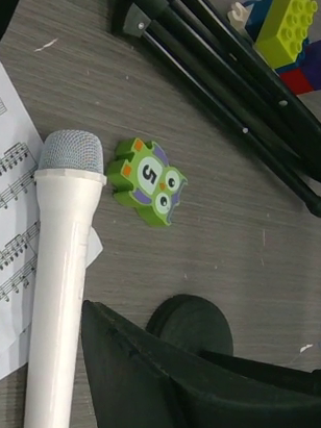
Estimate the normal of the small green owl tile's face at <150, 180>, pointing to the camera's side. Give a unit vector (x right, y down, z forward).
x=0.76, y=-0.06, z=-0.65

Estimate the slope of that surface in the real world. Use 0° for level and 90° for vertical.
0 degrees.

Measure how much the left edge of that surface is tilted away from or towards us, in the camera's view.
Towards us by 49 degrees.

